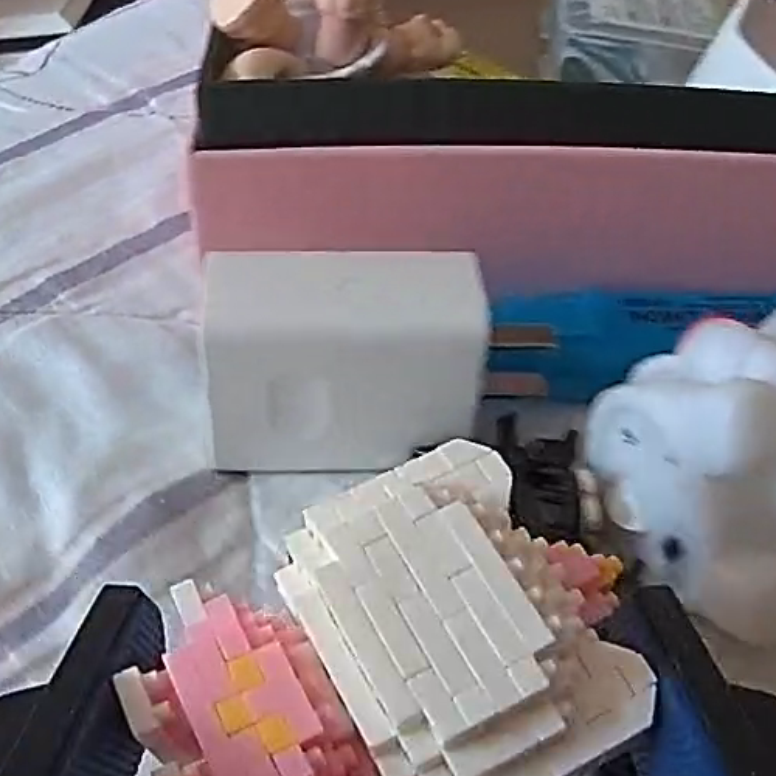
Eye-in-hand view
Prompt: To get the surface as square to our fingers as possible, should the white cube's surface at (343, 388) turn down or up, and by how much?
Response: turn it up by 22°

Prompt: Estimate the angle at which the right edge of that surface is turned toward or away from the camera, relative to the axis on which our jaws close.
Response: away by 2°

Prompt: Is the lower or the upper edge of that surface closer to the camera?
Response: upper

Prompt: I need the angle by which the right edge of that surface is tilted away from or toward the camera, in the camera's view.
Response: away by 1°

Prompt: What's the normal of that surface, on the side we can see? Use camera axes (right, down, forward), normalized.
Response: [0.05, 0.63, -0.78]

